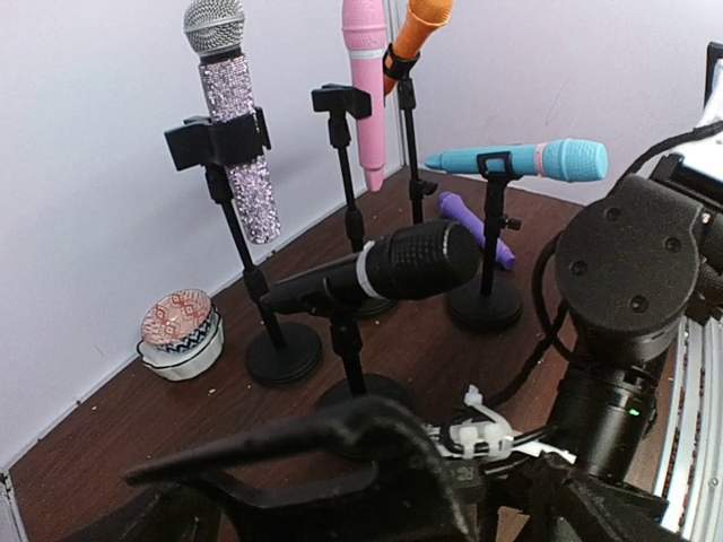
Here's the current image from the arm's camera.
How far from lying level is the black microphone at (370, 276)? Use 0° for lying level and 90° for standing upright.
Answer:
30°
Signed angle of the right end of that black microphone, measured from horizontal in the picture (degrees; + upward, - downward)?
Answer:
16
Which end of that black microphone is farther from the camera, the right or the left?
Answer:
left
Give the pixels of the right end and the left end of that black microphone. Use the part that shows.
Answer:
(478, 246) and (263, 307)
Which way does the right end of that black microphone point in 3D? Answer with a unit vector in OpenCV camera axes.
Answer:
[0.65, -0.20, -0.74]
